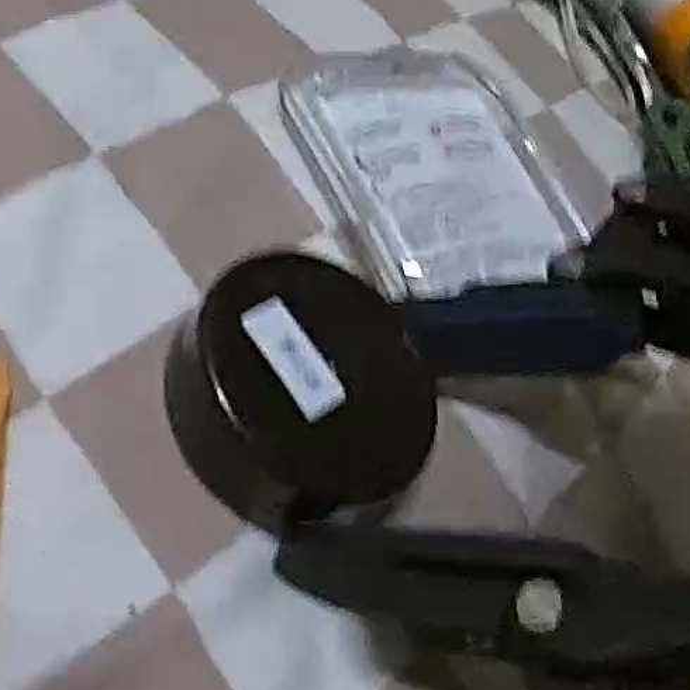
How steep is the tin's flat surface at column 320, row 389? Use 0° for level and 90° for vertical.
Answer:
1°
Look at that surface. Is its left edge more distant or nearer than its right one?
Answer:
nearer
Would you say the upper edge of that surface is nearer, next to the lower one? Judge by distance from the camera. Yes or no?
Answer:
no
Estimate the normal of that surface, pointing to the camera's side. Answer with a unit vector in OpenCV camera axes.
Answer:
[0.48, -0.46, -0.75]
